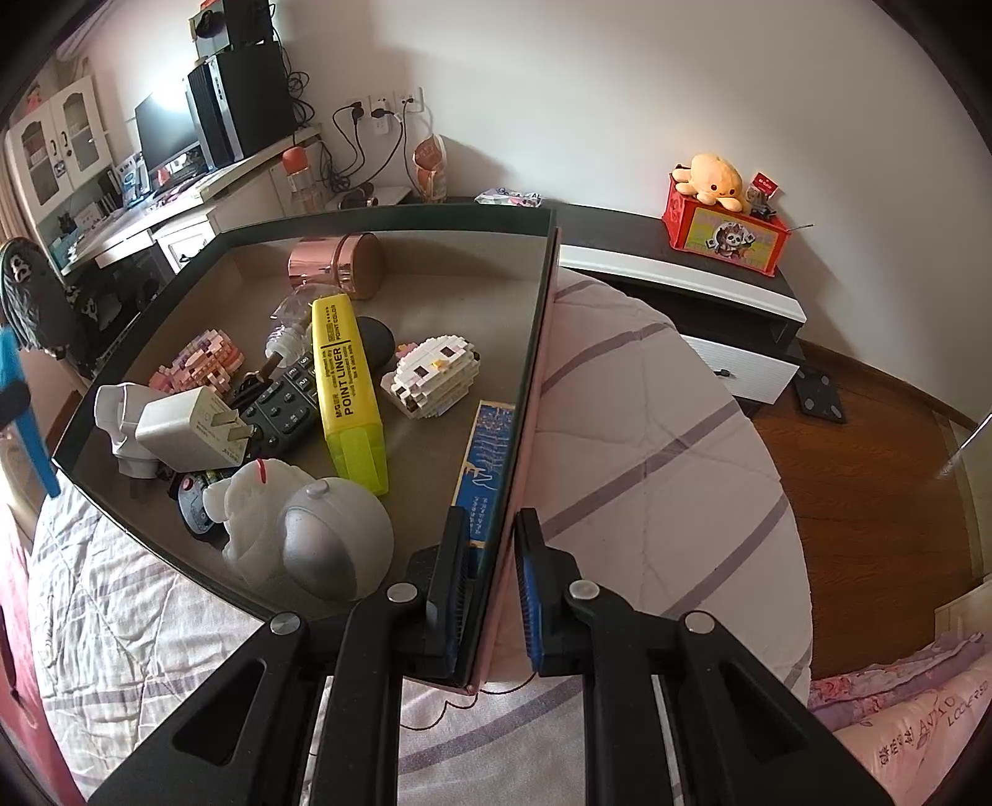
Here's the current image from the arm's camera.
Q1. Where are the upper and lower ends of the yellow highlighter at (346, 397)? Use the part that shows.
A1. (328, 296) and (371, 497)

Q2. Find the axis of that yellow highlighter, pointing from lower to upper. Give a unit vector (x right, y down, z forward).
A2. (-0.33, -0.89, 0.31)

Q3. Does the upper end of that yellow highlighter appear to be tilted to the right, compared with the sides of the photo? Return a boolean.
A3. False

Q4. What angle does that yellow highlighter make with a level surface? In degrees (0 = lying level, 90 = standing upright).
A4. 17 degrees

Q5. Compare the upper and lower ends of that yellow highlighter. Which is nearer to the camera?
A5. Lower

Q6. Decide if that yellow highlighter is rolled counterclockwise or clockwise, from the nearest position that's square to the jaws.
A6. CCW

